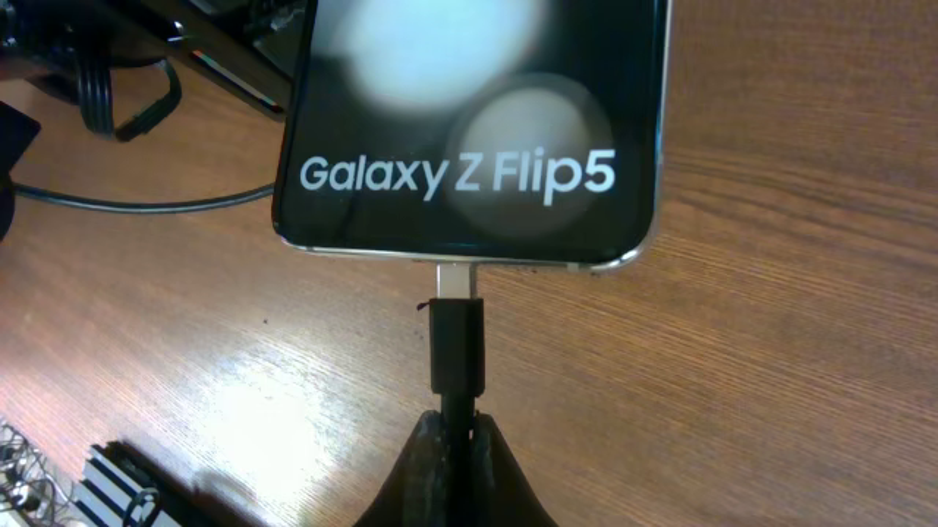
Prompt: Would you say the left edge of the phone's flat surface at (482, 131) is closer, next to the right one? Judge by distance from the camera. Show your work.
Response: Normal (right, down, forward): [-0.29, -0.13, -0.95]
Result: no

